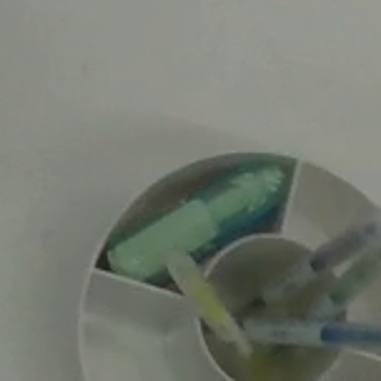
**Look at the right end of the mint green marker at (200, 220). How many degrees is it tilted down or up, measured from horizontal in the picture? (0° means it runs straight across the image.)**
up by 29 degrees

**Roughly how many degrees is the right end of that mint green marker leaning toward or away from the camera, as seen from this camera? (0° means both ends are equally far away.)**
away by 3 degrees

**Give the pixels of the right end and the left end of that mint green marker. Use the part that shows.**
(286, 173) and (111, 269)

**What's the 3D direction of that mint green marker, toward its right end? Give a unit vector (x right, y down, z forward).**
x=0.88, y=-0.47, z=0.05

